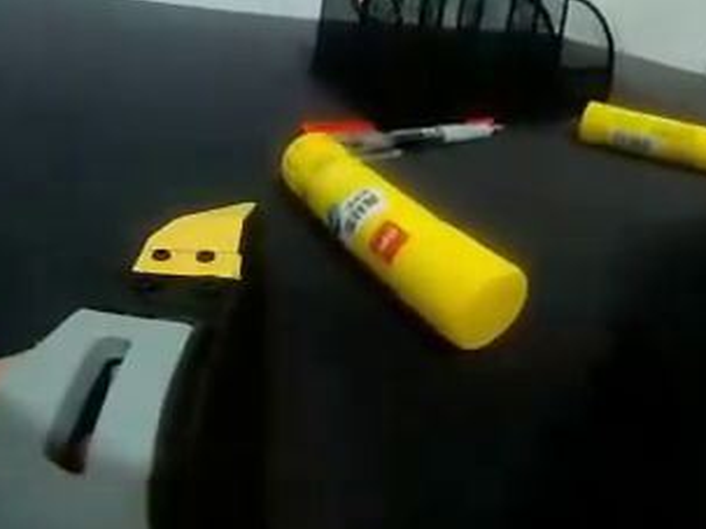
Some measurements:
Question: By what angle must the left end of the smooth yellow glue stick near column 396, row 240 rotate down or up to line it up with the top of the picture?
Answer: Turn it 39° down.

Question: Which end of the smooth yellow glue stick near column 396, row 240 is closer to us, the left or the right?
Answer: The right end.

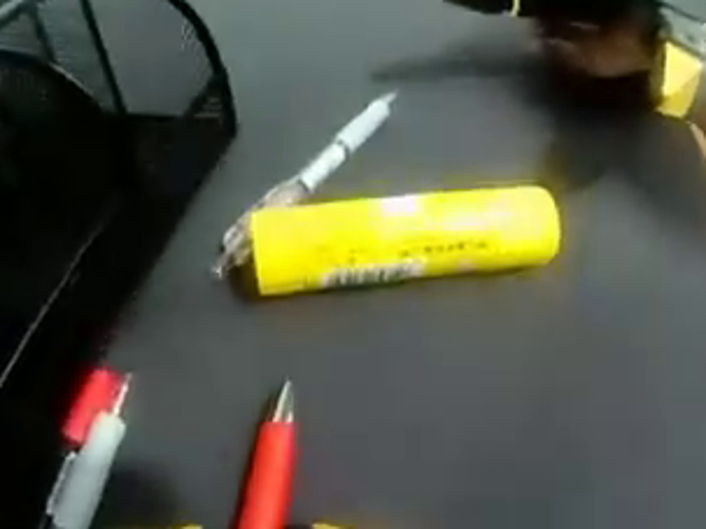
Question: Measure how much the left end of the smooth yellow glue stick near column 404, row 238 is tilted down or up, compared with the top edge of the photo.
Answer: 6° down.

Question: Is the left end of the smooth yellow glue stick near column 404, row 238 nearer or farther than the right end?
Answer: Nearer.

